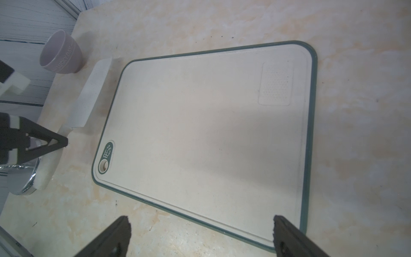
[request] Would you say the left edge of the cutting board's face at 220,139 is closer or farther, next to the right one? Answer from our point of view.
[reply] farther
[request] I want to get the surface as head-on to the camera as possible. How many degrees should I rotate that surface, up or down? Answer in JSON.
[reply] {"turn": "down", "degrees": 12}
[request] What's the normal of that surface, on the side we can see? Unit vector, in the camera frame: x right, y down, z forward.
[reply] [-0.33, -0.27, -0.91]
